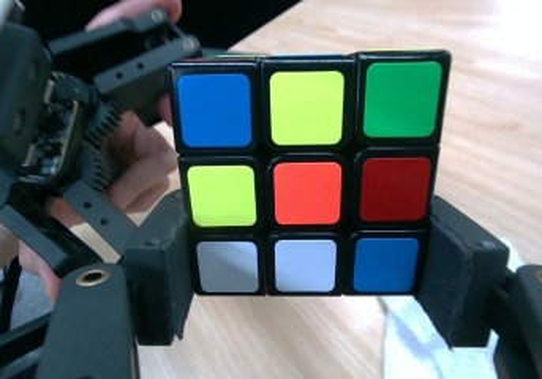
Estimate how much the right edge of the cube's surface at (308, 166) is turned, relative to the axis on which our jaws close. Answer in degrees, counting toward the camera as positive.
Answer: 3
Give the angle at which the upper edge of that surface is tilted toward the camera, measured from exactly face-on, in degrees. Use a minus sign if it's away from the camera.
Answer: 16
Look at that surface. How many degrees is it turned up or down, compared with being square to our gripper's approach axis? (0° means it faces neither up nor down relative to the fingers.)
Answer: 2 deg down
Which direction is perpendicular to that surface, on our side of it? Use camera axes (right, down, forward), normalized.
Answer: [-0.05, 0.34, -0.94]
